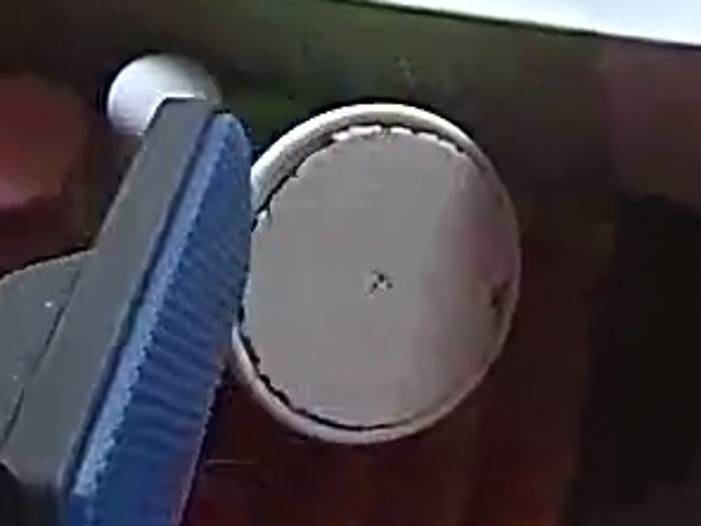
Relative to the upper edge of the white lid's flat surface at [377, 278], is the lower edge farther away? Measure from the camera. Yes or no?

yes

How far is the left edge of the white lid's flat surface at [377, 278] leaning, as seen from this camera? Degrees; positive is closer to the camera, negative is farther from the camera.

27

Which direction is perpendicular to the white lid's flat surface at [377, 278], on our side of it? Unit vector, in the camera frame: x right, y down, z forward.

(0.43, 0.16, -0.89)

